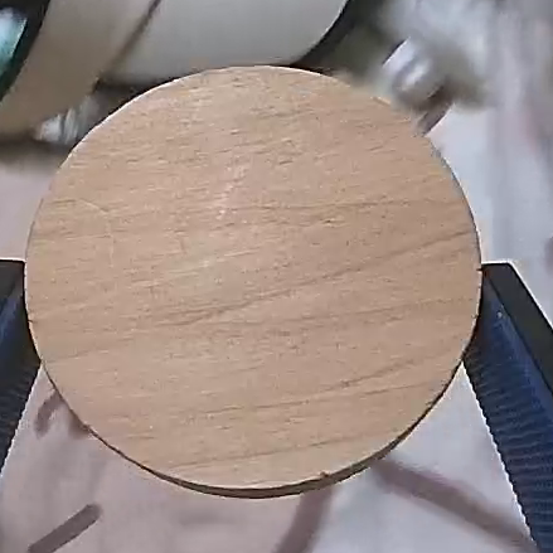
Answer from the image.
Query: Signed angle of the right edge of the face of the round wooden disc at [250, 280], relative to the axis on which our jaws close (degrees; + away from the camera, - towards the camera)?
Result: -3
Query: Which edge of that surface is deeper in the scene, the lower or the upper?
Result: the upper edge
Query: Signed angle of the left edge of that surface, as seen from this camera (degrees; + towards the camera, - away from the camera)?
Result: -3
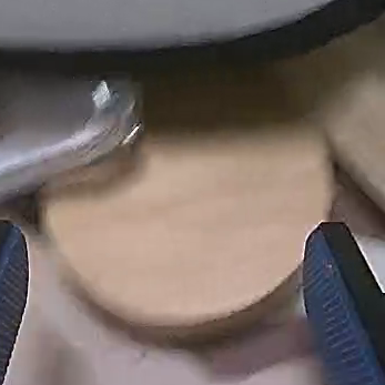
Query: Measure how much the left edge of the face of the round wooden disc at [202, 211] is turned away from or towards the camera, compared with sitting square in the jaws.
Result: away from the camera by 7°
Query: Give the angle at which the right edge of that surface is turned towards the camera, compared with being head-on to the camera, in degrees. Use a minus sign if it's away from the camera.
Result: 5
